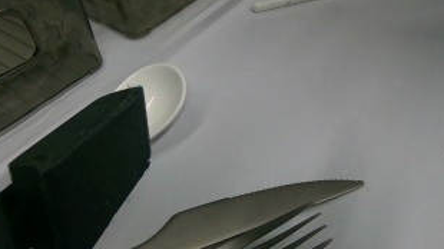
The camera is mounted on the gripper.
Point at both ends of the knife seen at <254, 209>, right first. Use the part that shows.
<362, 179> and <134, 241>
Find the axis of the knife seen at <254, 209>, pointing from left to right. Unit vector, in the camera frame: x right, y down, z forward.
[0.98, -0.17, 0.10]
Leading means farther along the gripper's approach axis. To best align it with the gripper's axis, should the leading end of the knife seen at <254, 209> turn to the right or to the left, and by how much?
turn it left by 72°
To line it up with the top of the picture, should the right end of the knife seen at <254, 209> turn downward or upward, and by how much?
turn it down by 15°
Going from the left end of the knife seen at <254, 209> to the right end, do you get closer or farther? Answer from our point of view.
farther
